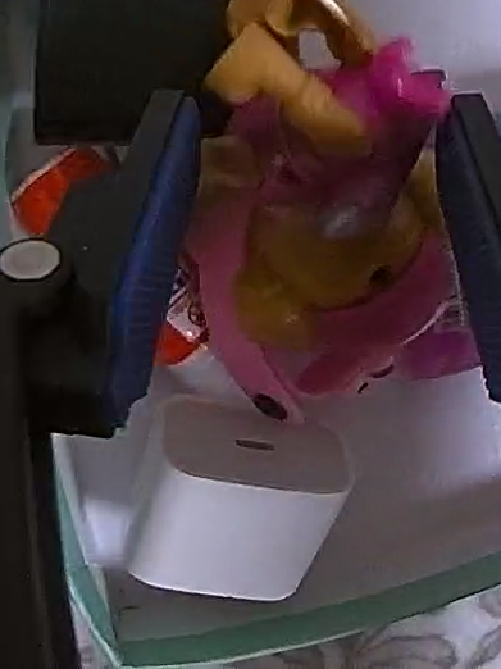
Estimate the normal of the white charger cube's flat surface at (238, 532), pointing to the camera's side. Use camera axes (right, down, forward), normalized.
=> (0.11, 0.57, -0.81)
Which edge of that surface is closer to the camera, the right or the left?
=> left
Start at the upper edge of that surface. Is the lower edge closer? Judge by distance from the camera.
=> no
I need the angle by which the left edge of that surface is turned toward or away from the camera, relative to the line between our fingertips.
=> toward by 9°
